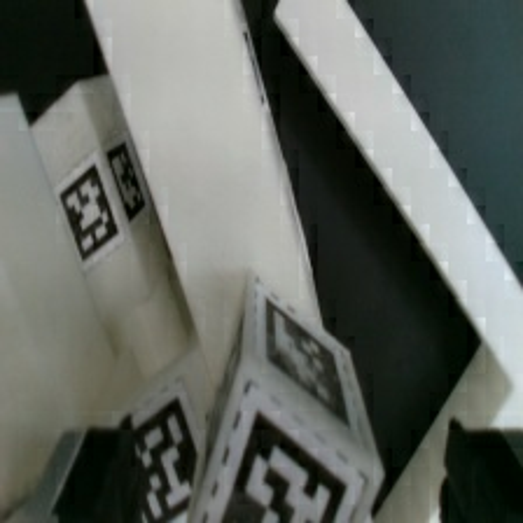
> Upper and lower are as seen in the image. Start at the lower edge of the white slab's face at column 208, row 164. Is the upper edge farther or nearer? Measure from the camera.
nearer
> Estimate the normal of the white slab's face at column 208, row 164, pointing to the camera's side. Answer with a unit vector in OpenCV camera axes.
x=-0.04, y=0.29, z=-0.96
